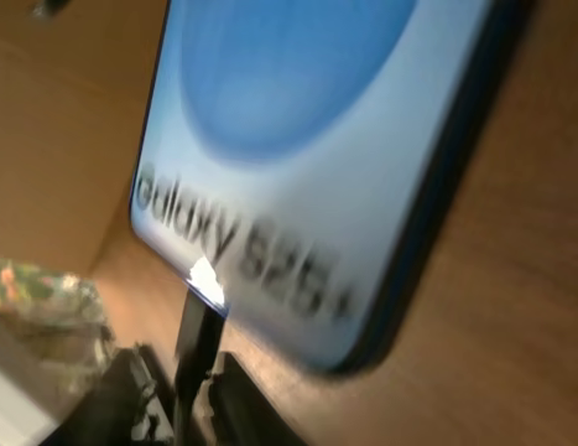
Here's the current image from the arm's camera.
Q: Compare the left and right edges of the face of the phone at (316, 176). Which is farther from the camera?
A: left
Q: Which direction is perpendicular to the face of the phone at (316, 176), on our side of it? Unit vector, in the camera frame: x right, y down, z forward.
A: [-0.60, -0.08, -0.80]
